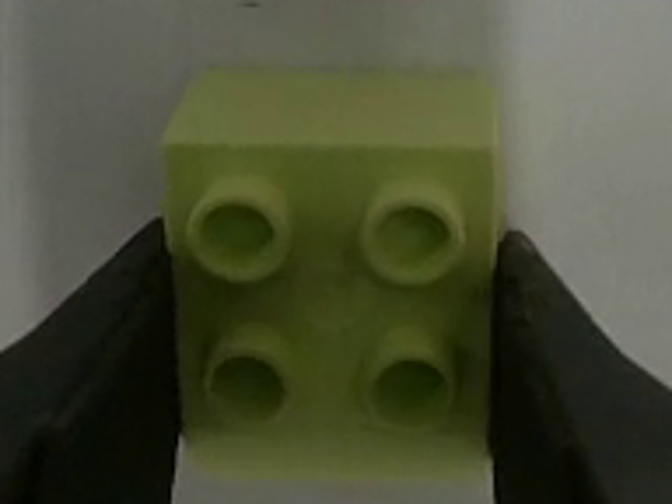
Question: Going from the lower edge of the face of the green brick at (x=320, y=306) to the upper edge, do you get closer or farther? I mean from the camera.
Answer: closer

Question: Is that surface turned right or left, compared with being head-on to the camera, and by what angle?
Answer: 5 deg left

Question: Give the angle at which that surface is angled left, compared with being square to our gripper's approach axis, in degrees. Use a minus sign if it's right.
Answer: 2

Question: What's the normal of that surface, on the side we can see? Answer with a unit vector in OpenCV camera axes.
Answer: [-0.07, 0.42, -0.90]

